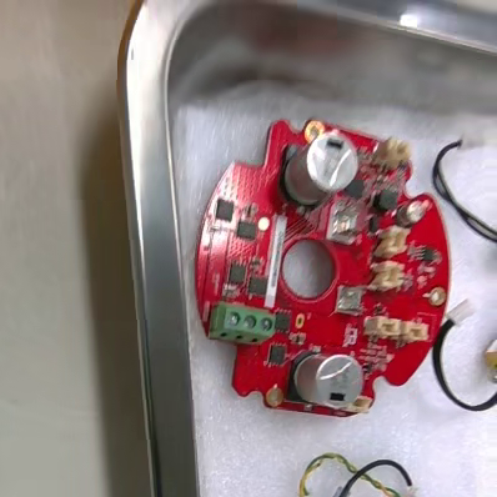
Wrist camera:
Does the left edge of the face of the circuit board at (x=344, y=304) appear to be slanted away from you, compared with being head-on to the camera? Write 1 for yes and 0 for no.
0

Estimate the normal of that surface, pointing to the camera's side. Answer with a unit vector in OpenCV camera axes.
x=0.42, y=-0.12, z=-0.90

